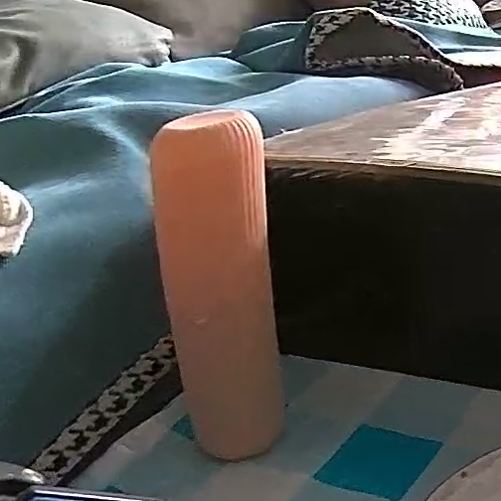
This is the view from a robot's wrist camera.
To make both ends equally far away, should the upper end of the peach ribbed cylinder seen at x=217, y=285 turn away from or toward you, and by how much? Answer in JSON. {"turn": "away", "degrees": 22}
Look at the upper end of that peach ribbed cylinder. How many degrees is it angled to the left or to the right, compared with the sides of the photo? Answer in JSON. {"direction": "left", "degrees": 7}
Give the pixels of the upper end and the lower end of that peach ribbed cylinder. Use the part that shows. x=204, y=112 and x=245, y=457
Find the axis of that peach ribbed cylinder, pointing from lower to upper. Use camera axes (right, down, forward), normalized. [-0.12, -0.94, -0.33]
